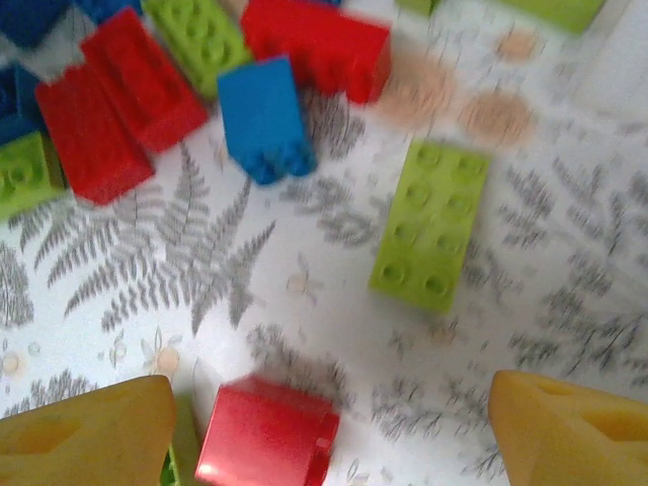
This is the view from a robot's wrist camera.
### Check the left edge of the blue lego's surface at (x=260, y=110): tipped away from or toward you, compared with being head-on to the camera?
Away from me.

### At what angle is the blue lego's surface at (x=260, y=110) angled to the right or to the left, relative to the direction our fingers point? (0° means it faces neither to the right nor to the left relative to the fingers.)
To the left by 11 degrees.

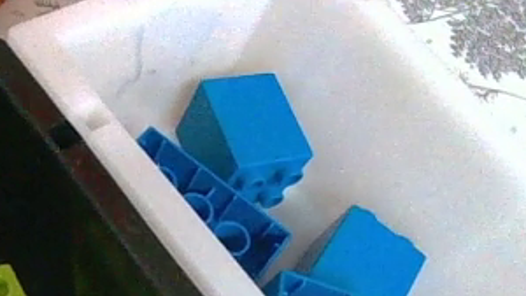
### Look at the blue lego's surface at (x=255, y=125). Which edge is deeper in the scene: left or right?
The right edge.

